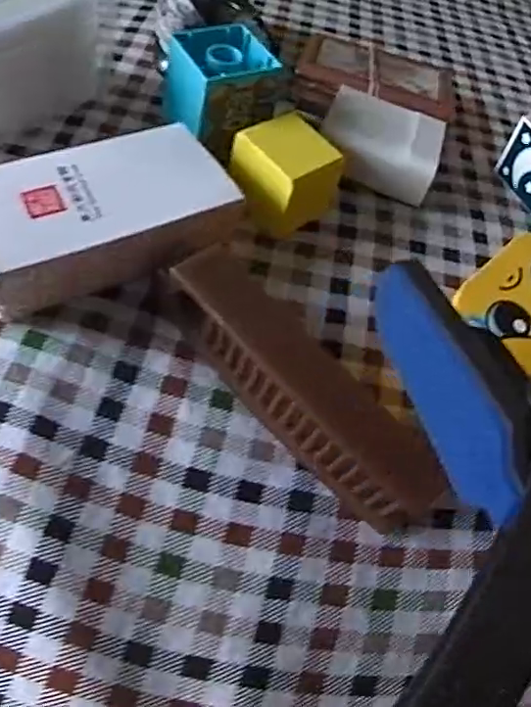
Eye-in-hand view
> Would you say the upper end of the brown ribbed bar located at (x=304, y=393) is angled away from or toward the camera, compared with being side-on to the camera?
away
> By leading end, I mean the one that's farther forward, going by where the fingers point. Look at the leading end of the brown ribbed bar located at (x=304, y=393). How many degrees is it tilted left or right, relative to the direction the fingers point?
left by 38 deg
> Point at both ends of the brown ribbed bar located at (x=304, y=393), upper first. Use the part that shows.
(x=180, y=261) and (x=430, y=518)
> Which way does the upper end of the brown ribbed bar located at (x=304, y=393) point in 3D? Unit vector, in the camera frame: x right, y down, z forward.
x=-0.66, y=-0.72, z=0.23
